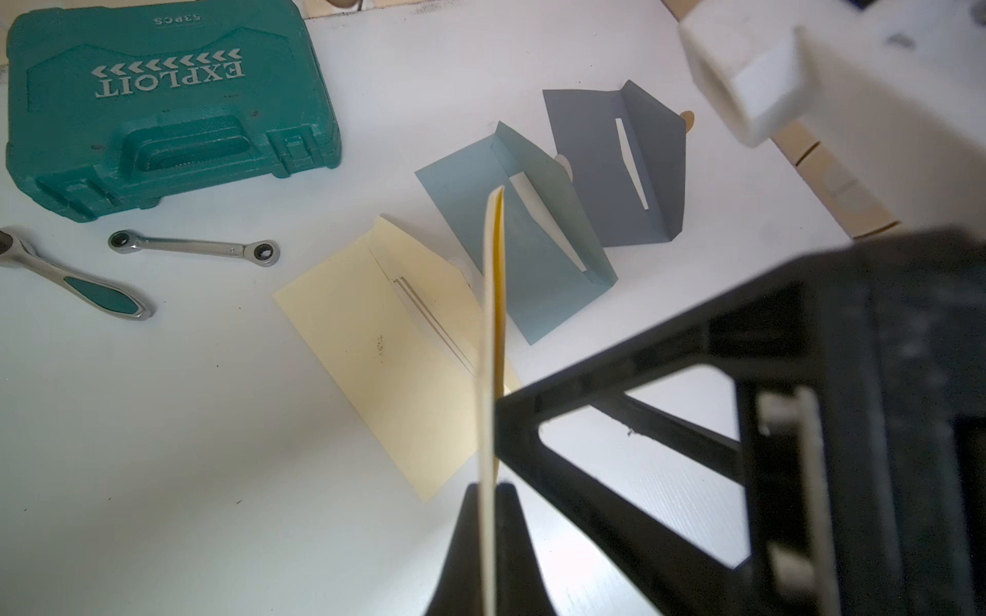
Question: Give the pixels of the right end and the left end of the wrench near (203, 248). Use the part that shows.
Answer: (279, 254) and (108, 240)

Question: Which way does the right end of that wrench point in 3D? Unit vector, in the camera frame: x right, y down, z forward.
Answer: x=0.99, y=0.07, z=0.14

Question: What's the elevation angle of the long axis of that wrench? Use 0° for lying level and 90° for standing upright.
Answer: 1°

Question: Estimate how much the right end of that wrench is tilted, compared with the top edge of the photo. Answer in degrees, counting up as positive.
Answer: -5

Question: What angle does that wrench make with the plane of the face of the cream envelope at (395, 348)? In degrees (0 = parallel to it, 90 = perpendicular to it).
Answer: 1°

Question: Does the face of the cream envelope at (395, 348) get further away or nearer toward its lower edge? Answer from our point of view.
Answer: nearer

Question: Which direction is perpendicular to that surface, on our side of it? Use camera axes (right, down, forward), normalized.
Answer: x=0.14, y=-0.34, z=-0.93

